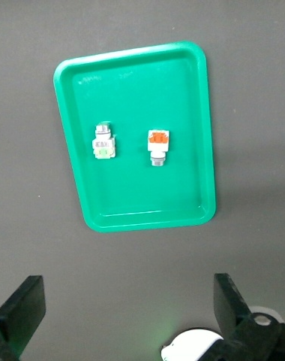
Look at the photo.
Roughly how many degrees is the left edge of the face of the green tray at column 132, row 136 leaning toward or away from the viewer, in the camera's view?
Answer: Away by 8°.
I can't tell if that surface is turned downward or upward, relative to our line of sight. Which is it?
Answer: Down.
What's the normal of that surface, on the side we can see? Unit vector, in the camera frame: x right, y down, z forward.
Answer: (-0.10, 0.32, -0.94)
